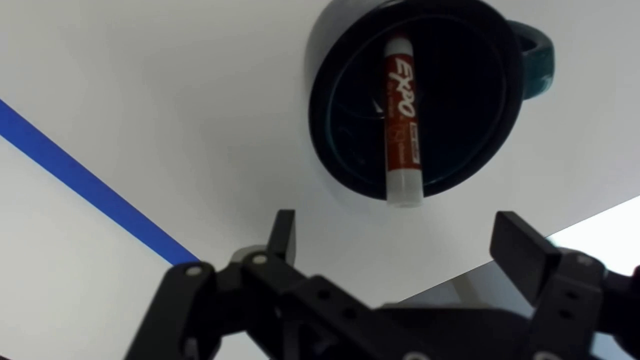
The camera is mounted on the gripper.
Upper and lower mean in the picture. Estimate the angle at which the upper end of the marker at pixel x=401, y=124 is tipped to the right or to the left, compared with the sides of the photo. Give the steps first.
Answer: Ends: upper x=395, y=35; lower x=407, y=207
Result: 4° left
